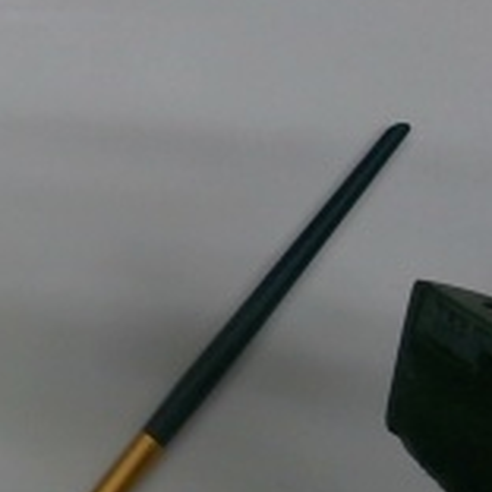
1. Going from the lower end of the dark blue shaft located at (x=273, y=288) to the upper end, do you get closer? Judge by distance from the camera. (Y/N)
N
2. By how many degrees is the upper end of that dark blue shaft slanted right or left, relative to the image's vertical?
39° right
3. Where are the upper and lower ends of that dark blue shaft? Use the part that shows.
(x=404, y=123) and (x=153, y=438)
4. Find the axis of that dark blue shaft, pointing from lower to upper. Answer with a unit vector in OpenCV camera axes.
(0.58, -0.74, 0.33)
